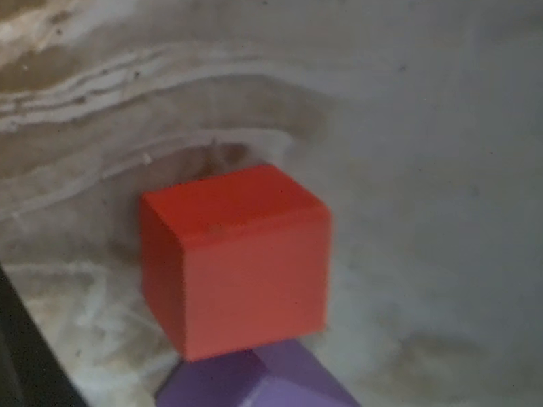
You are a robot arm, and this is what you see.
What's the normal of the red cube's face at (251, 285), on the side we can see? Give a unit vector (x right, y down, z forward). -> x=0.59, y=0.53, z=-0.60
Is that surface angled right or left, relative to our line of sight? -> right
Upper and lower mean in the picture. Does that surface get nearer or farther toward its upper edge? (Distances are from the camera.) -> nearer
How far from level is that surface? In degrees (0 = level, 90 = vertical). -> 2 degrees
